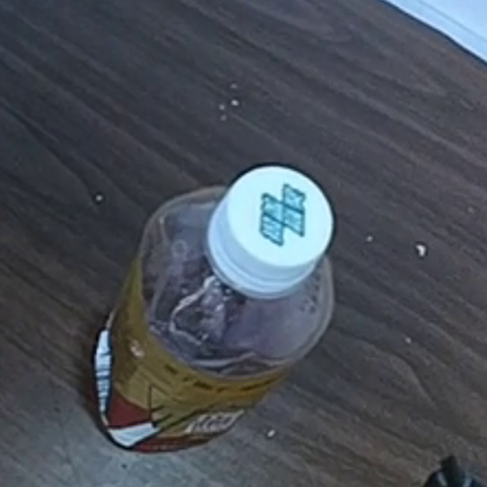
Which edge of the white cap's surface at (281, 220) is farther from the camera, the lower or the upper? The upper edge.
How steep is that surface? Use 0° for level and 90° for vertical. 0°.
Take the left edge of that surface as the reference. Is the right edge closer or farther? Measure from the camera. Farther.
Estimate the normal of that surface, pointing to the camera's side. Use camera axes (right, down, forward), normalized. [0.24, -0.38, -0.89]
